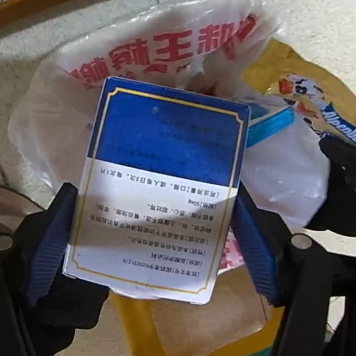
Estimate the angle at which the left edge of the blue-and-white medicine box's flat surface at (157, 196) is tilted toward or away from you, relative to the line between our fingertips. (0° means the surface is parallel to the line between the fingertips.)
away by 1°
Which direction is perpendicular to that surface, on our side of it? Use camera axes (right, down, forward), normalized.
x=0.08, y=0.05, z=-1.00
